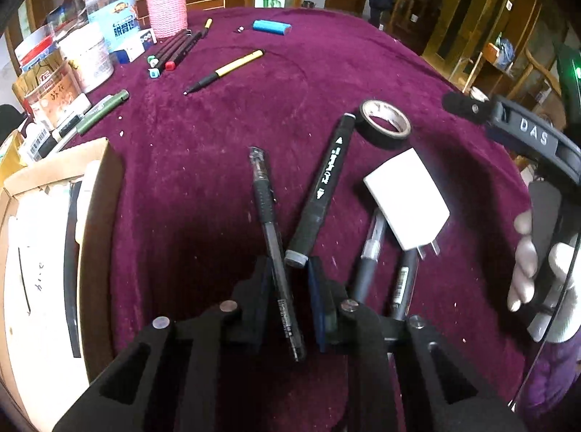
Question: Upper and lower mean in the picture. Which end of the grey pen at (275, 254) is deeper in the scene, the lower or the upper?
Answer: the upper end

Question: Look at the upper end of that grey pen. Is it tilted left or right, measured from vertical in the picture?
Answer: left

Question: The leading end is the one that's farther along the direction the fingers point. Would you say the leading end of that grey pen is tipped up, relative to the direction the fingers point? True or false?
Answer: true

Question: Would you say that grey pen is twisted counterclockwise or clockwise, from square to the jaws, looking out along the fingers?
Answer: counterclockwise

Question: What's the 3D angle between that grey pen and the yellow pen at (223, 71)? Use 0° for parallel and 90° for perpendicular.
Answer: 44°

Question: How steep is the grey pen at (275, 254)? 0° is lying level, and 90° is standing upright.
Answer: 1°

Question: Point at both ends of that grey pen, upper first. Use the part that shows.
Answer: (255, 145) and (299, 360)

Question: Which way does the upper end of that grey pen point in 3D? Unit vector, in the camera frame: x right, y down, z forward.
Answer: x=-0.21, y=-0.88, z=0.42

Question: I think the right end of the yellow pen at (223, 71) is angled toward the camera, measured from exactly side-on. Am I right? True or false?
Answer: false

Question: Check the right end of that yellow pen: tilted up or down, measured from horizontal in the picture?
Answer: up

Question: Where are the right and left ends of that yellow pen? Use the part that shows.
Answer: (264, 51) and (184, 94)

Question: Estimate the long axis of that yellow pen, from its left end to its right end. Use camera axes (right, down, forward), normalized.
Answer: x=0.53, y=-0.74, z=0.42

